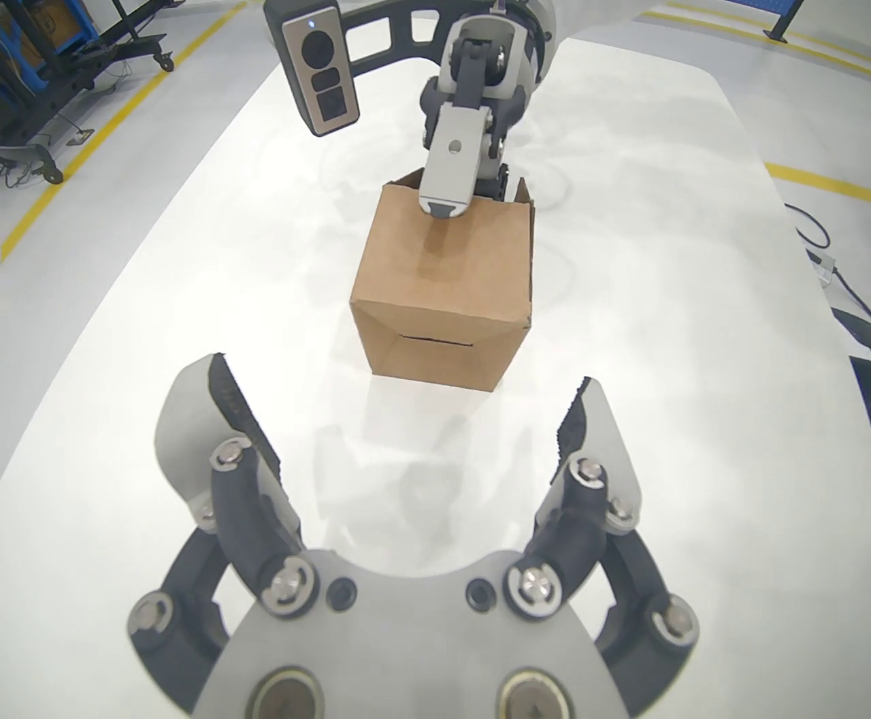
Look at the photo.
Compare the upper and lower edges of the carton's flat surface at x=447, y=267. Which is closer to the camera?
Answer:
Lower.
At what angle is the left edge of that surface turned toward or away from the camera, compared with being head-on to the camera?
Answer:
6° toward.
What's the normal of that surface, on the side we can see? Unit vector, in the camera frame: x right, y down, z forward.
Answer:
x=0.06, y=-0.41, z=-0.91
